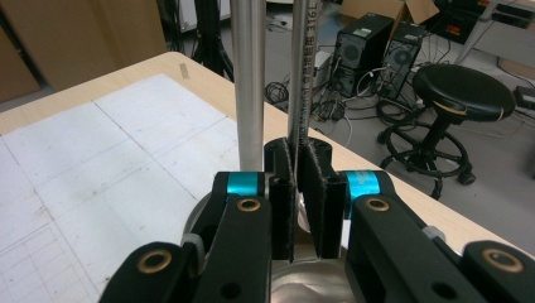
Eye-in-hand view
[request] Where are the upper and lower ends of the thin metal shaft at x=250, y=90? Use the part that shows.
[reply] x=248, y=0 and x=252, y=170
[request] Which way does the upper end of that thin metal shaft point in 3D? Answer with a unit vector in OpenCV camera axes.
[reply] [0.02, -0.74, -0.67]
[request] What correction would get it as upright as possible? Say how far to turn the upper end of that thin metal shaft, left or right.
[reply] 0 deg
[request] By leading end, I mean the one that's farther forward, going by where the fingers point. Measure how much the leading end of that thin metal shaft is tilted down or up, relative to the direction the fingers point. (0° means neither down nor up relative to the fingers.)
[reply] down by 66 deg
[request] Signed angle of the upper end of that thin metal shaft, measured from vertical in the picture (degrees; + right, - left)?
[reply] -1
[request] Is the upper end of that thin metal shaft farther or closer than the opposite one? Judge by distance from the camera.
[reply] closer
